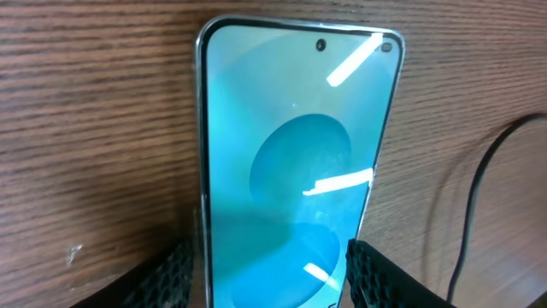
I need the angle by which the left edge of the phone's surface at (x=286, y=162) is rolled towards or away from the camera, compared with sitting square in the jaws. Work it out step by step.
Normal (right, down, forward): (0.43, 0.37, -0.83)
Line between the fingertips: (1.00, 0.01, 0.00)
Result: 25° towards
